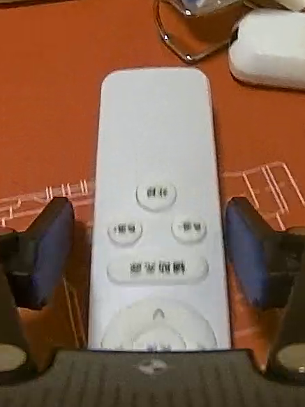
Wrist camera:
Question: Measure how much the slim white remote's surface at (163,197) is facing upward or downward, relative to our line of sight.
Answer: 31° upward

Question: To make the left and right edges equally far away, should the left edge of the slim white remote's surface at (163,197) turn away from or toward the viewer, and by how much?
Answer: Turn it 1° toward the viewer

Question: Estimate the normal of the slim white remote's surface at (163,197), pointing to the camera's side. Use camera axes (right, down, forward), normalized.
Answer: x=-0.04, y=-0.51, z=-0.86

